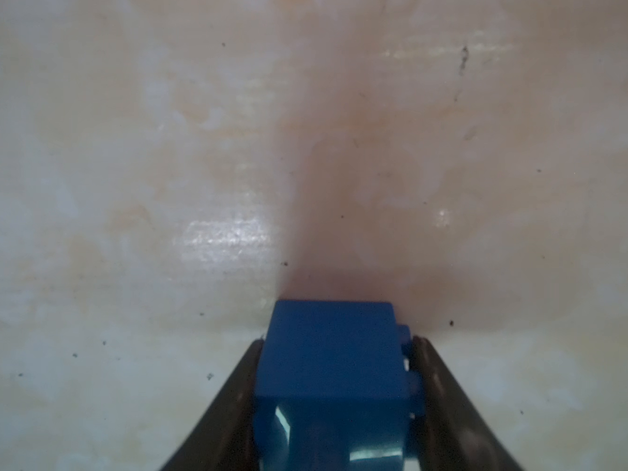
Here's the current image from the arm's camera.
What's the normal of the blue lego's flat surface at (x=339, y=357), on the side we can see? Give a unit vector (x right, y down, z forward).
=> [-0.02, -0.86, -0.50]
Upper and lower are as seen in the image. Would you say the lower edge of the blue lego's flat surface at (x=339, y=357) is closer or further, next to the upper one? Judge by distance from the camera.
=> closer
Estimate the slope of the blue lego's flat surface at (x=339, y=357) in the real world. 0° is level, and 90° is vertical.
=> 88°
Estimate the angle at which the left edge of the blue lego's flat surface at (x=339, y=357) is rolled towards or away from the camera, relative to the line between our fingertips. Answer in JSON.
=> {"direction": "towards", "degrees": 1}
